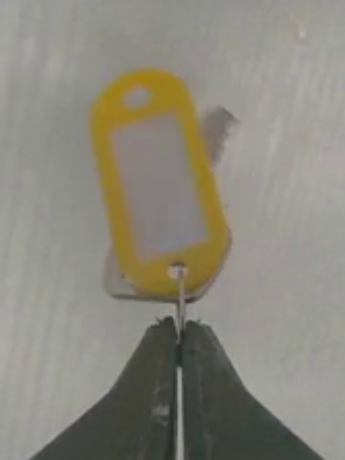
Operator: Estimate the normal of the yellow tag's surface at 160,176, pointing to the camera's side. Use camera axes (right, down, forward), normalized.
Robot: [0.01, -0.36, -0.93]
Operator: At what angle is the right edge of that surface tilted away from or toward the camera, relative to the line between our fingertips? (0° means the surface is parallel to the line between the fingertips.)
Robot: away from the camera by 2°
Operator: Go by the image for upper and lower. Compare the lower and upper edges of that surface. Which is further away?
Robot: the upper edge
